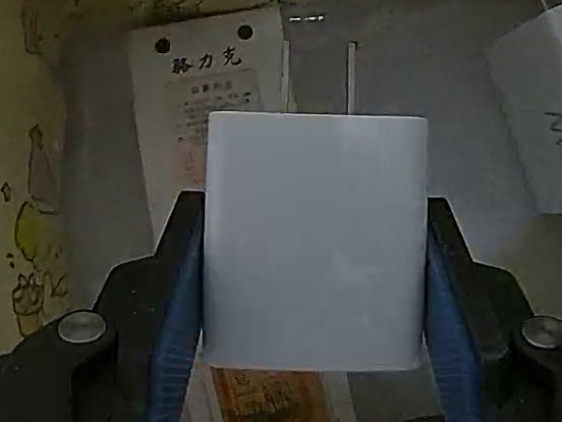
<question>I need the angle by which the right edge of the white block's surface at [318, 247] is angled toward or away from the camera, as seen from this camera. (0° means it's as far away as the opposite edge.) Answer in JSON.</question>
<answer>{"direction": "toward", "degrees": 1}</answer>
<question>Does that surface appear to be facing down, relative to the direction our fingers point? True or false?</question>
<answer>False</answer>
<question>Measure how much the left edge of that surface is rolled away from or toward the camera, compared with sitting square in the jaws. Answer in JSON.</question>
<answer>{"direction": "away", "degrees": 2}</answer>
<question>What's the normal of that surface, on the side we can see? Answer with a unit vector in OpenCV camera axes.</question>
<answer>[-0.07, -0.02, -1.00]</answer>
